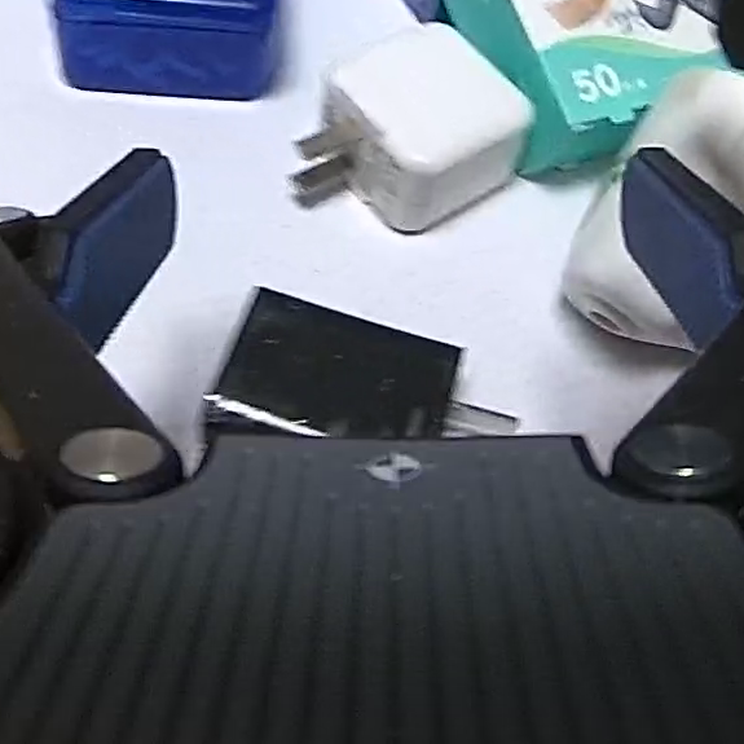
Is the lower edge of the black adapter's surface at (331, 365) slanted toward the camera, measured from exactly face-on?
Yes.

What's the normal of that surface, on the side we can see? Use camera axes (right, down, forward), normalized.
x=0.11, y=-0.44, z=-0.89

